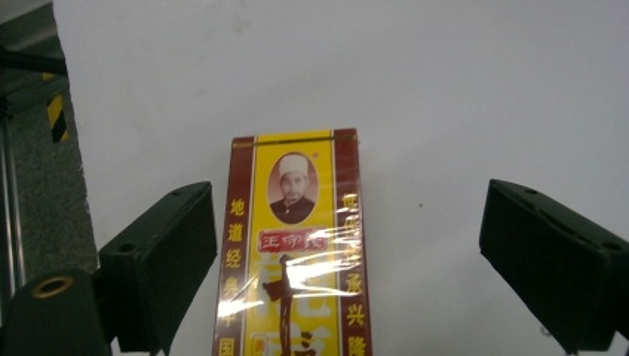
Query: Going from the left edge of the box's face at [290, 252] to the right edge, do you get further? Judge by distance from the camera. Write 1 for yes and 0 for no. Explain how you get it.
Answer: Normal (right, down, forward): (-0.12, -0.39, -0.91)
Result: 0
